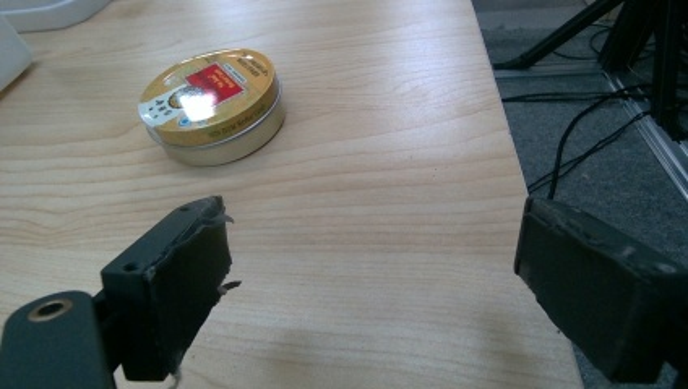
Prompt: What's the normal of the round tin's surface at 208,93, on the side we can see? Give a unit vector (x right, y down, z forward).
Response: [-0.12, -0.62, -0.77]

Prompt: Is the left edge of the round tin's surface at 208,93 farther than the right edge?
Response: yes

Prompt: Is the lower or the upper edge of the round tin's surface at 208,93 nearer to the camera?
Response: lower

